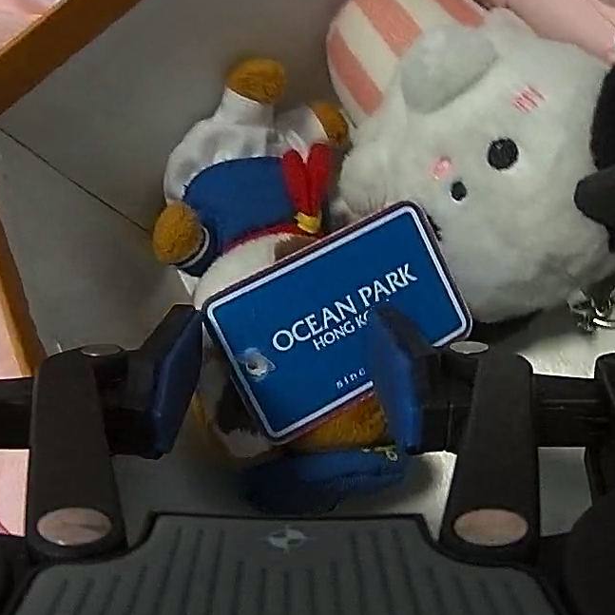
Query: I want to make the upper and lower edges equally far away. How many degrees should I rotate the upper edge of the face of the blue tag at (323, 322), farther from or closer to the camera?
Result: Turn it closer to the camera by 1°
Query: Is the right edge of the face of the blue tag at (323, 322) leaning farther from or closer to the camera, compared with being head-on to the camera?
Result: Farther
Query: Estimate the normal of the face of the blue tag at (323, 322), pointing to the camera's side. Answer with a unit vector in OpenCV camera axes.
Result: [0.16, -0.04, -0.99]
